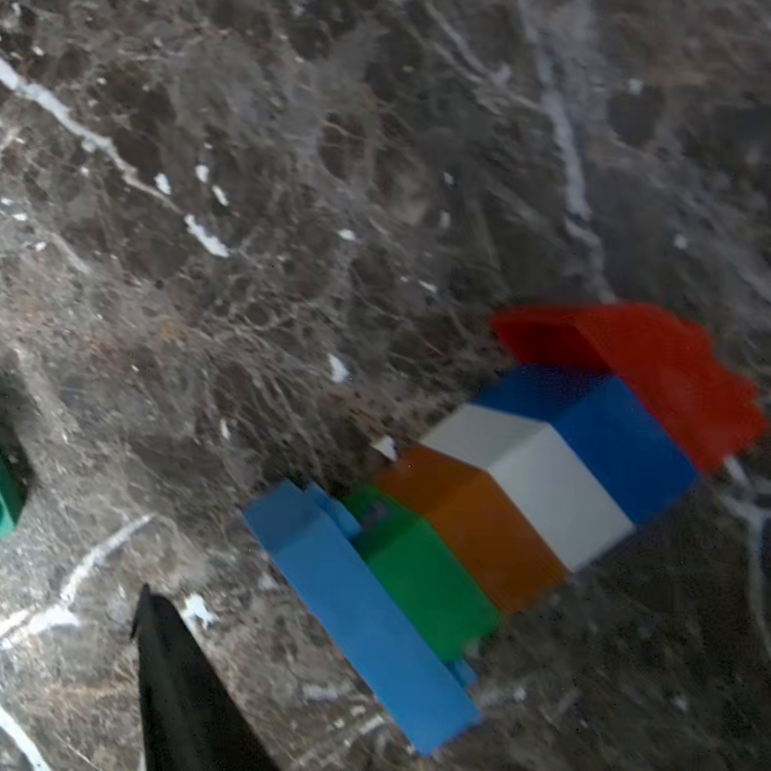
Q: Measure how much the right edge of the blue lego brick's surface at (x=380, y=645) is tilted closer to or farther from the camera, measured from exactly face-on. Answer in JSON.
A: {"direction": "farther", "degrees": 26}
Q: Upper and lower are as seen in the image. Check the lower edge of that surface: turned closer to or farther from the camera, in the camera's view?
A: Farther.
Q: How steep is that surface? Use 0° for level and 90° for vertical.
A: 1 degree.
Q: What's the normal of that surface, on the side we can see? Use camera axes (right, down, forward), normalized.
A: x=0.44, y=0.12, z=-0.89
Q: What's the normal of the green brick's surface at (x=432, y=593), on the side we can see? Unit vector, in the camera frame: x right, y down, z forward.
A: x=0.45, y=0.11, z=-0.89
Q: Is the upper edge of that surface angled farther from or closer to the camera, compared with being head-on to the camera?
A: Closer.
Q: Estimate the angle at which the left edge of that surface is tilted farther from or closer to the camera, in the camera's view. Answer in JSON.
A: {"direction": "closer", "degrees": 30}
